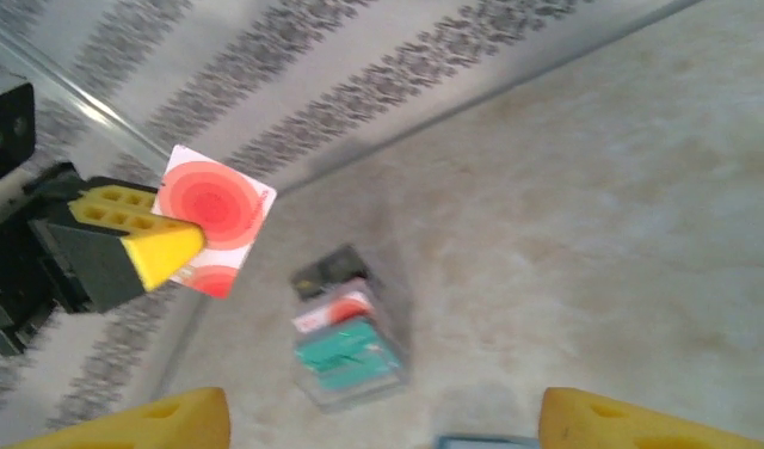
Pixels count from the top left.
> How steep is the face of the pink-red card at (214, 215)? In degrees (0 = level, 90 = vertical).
81°.
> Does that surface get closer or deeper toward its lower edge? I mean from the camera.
Deeper.
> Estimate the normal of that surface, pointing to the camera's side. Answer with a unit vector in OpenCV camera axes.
(0.02, 0.51, -0.86)
